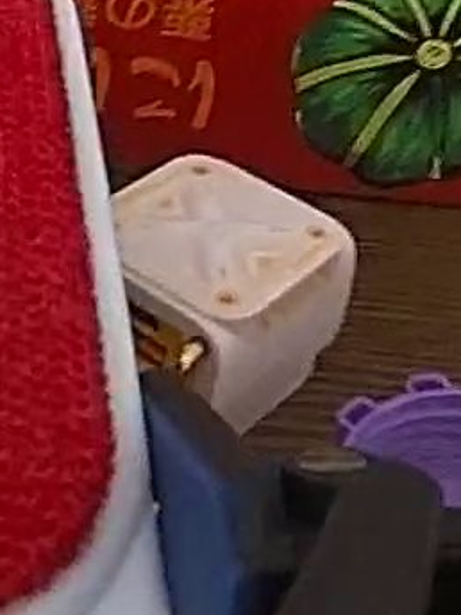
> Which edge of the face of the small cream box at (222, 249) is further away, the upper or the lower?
upper
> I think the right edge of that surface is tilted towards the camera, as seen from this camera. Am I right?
no
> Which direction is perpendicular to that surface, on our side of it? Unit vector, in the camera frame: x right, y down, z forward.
x=0.14, y=-0.74, z=-0.66
